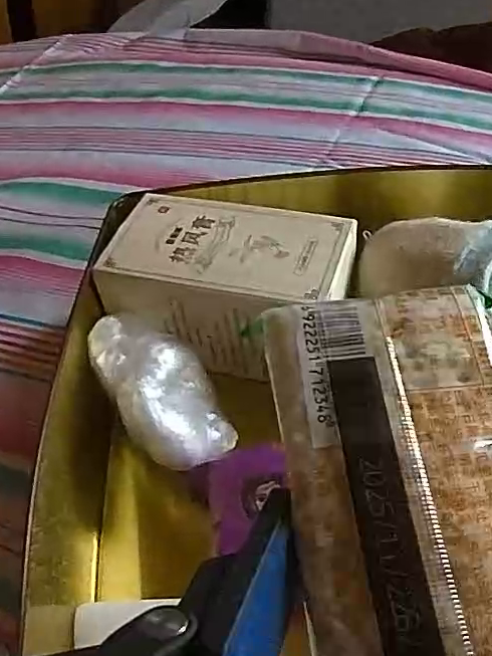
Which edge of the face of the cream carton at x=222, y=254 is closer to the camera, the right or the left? the right edge
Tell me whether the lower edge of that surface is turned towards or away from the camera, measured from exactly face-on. towards the camera
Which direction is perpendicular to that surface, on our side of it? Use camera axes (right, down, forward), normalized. (-0.10, -0.67, -0.73)
